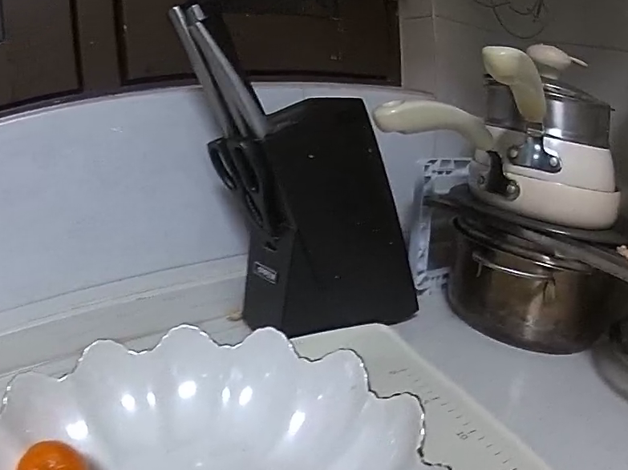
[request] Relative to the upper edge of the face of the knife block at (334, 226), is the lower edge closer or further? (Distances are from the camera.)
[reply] further
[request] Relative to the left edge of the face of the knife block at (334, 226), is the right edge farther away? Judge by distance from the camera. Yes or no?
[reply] yes
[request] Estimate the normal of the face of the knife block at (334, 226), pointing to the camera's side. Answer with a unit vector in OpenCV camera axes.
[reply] [0.50, 0.23, -0.83]
